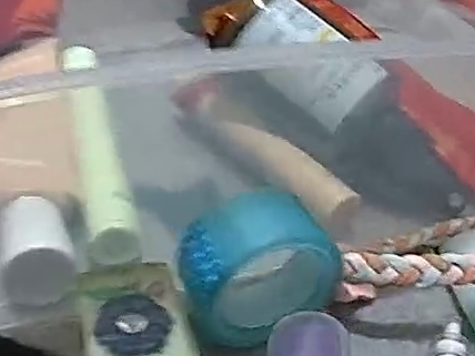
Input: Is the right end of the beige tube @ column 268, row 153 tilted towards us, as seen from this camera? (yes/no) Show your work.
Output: Ends: right column 357, row 221; left column 179, row 87
Axis, left to right (right, down, forward): (0.63, 0.43, 0.65)
Result: no
